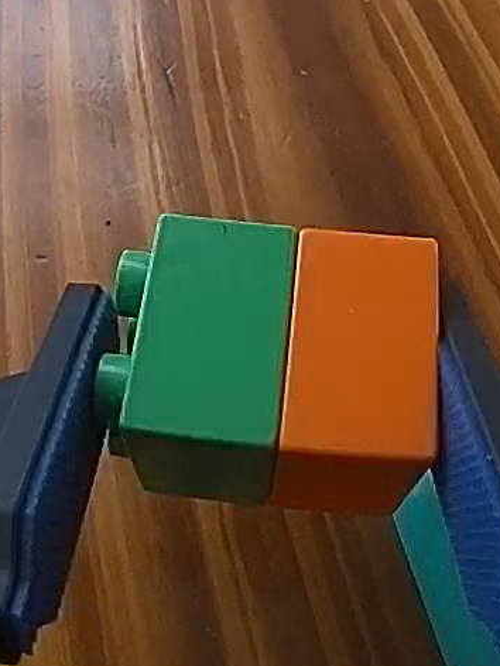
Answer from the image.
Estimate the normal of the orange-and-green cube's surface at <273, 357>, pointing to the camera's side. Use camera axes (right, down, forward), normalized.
(0.03, -0.46, -0.89)
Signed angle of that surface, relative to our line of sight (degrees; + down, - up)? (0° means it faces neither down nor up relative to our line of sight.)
-26
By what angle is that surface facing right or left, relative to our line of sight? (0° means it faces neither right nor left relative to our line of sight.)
Right by 4°
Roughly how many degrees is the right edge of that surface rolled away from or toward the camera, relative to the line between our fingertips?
Away by 1°
